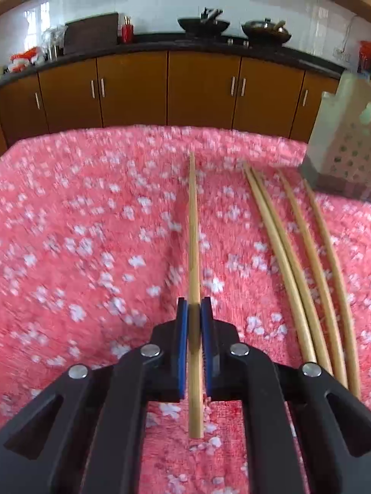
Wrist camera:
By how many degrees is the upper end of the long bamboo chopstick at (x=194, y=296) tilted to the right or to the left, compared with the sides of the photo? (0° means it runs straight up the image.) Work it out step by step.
Ends: upper (x=192, y=152); lower (x=196, y=438)
Result: Left by 1°
